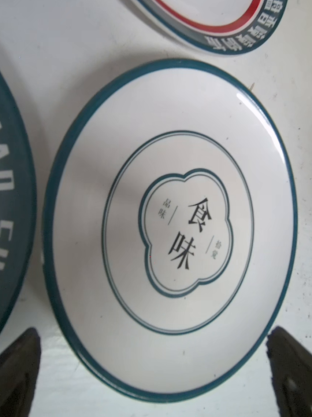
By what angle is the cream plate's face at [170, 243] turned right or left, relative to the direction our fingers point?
31 deg right.
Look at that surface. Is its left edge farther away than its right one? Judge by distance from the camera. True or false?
False.
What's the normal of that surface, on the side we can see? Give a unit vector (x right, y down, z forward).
[0.50, 0.05, -0.86]
